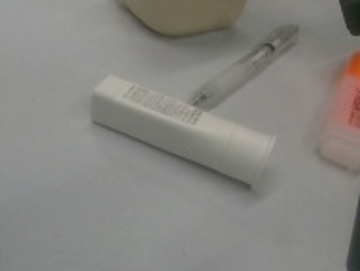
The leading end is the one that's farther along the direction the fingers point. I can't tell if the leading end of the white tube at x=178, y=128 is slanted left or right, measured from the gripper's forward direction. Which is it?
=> left
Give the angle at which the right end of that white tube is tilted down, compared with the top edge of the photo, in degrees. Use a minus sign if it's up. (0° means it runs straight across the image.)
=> 22
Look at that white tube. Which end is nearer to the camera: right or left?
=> the right end
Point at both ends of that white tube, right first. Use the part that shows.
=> x=266, y=163 and x=93, y=93
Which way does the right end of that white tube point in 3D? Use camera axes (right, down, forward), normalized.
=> (0.91, 0.38, -0.18)
